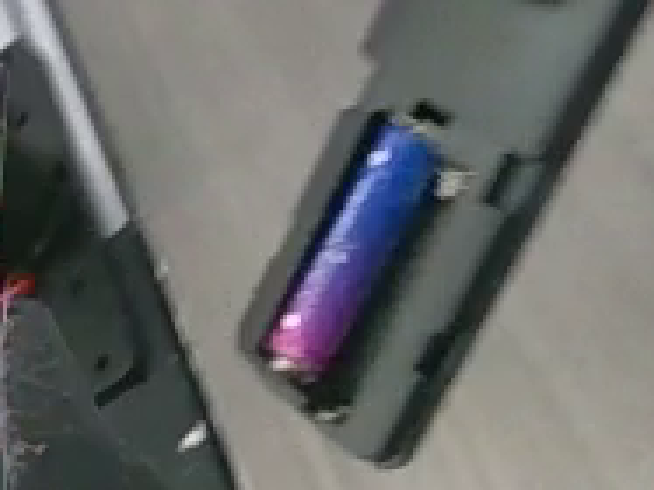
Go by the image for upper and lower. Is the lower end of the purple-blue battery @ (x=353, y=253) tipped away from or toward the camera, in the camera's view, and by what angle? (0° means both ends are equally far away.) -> away by 19°
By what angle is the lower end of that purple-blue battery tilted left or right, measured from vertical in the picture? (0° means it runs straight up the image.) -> left by 29°
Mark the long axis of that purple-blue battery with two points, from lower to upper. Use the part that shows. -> (x=285, y=377) and (x=421, y=129)
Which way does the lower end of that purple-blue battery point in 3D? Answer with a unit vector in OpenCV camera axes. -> (-0.45, 0.83, 0.32)
